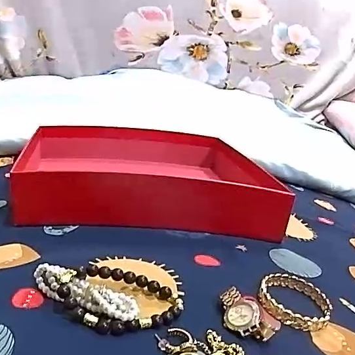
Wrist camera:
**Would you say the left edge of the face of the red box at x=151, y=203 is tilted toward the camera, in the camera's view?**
yes

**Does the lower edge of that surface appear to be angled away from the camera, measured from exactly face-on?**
yes

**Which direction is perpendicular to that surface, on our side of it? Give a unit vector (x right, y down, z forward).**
(0.19, 0.31, -0.93)

